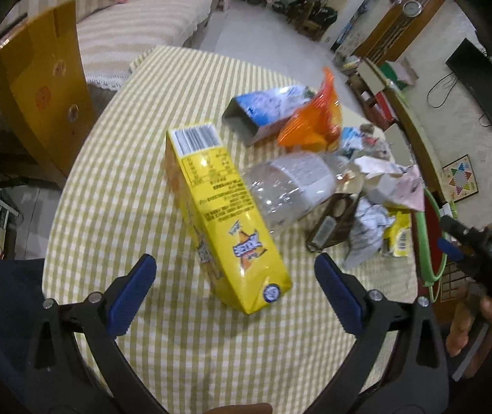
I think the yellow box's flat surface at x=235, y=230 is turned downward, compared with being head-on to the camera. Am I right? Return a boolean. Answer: False
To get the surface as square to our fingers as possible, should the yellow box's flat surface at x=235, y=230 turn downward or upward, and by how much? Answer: Turn it down by 35°
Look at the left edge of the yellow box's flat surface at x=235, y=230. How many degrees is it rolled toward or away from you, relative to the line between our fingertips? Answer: Toward by 16°
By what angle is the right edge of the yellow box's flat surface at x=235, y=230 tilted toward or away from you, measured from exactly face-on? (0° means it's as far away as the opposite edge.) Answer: Away by 16°
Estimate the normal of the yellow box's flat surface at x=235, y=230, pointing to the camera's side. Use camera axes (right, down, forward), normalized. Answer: x=0.32, y=-0.29, z=-0.90
